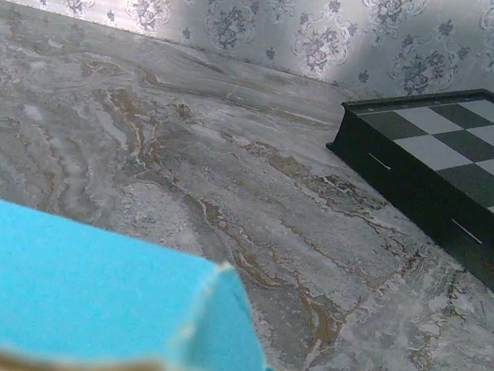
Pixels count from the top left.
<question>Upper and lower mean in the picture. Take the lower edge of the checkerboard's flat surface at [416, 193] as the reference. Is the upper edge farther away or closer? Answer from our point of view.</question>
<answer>Closer.</answer>
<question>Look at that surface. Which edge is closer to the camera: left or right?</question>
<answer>The right edge.</answer>
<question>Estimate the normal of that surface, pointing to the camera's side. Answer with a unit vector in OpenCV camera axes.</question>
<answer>[-0.87, 0.16, -0.47]</answer>
